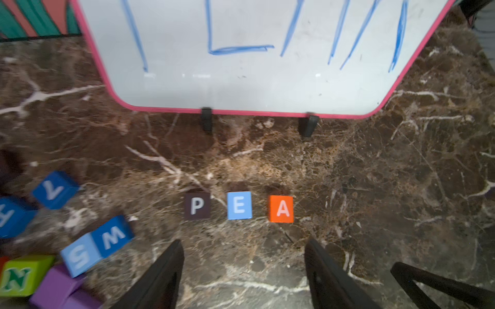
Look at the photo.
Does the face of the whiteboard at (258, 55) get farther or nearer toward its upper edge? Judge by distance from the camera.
Nearer.
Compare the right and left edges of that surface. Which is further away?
Right.
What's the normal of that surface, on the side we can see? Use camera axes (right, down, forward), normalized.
(0.10, 0.69, -0.72)
